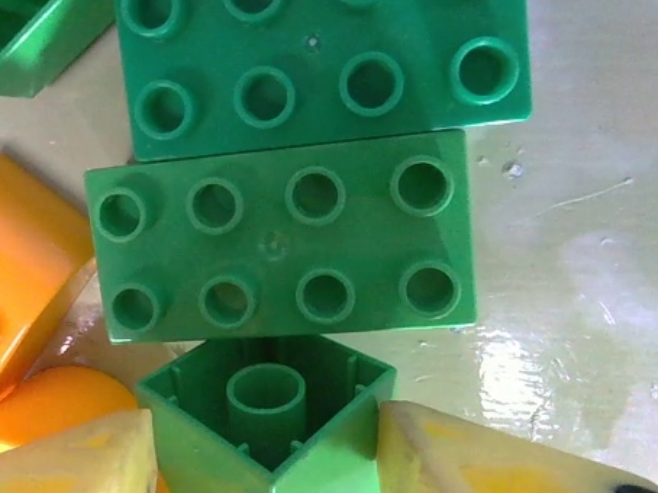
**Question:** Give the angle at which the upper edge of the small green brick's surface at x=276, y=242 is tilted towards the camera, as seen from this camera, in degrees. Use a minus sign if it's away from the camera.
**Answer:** 11

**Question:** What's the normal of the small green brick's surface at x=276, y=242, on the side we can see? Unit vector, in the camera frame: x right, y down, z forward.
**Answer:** [-0.04, 0.19, -0.98]

